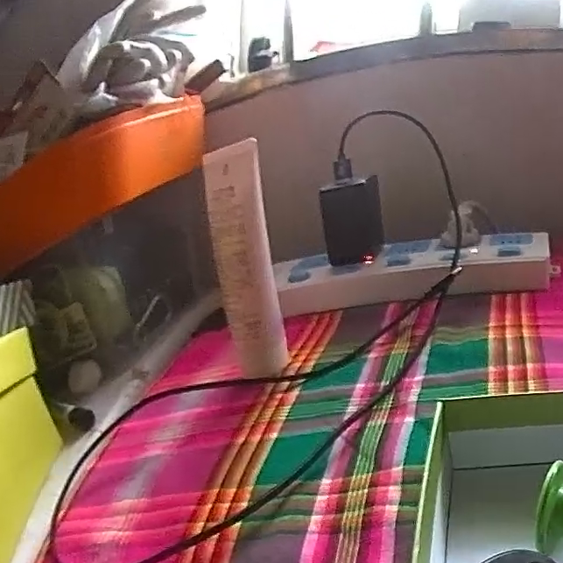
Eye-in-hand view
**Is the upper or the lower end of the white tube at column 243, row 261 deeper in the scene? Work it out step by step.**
Ends: upper column 232, row 143; lower column 267, row 378
Axis, lower to upper (right, down, forward): [-0.21, -0.96, -0.20]
Result: The lower end.

